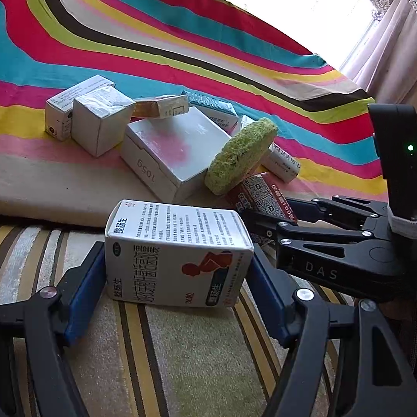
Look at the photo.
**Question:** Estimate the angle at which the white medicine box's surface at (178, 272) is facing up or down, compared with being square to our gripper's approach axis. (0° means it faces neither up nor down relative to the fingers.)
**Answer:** Down by 6 degrees.

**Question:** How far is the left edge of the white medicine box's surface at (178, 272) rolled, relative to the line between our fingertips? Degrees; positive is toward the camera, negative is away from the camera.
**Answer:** -1

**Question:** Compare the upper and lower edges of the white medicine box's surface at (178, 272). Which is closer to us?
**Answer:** Upper.

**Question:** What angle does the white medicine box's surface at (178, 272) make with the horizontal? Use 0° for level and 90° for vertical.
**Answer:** 63 degrees.

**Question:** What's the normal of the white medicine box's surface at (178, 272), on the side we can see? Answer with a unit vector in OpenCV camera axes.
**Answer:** x=0.12, y=0.45, z=-0.88

